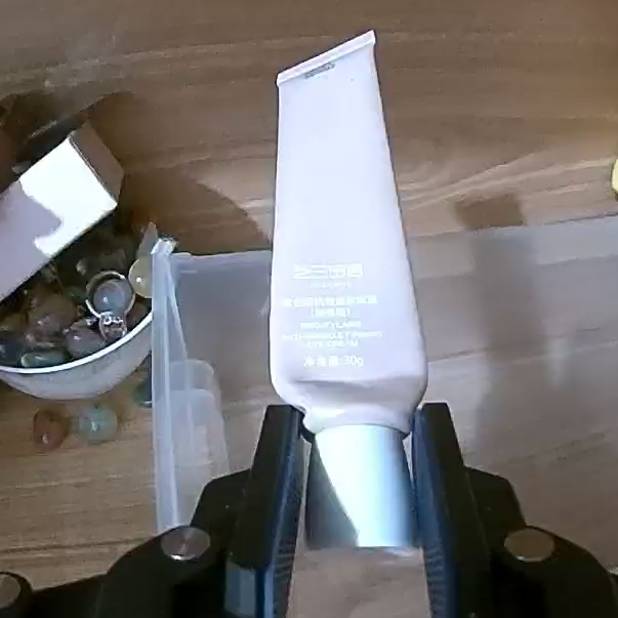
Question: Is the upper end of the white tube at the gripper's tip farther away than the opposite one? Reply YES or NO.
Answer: YES

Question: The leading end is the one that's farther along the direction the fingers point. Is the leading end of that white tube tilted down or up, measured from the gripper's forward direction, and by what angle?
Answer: Up by 38°.

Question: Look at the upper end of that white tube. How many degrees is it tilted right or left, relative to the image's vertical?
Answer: Left by 5°.

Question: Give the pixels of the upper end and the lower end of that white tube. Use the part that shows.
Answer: (324, 35) and (365, 550)

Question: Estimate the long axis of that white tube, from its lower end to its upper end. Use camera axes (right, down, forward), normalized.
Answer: [-0.03, -0.84, 0.54]

